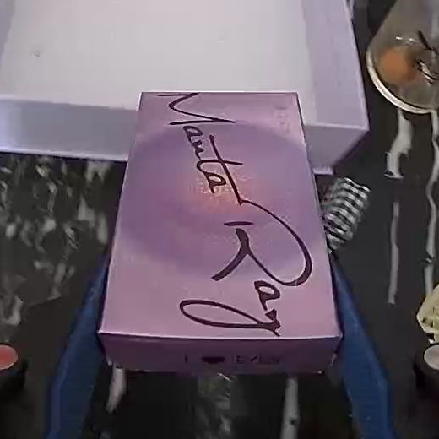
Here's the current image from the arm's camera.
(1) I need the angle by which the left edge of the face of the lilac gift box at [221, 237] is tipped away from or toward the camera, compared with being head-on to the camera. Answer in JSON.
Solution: {"direction": "toward", "degrees": 3}
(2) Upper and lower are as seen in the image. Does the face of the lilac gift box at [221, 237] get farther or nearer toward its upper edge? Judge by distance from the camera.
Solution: Farther
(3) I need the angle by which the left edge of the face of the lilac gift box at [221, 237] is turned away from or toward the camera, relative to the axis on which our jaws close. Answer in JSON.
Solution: {"direction": "toward", "degrees": 1}
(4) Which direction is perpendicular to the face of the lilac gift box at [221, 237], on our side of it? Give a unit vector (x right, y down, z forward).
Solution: [0.04, -0.66, -0.75]
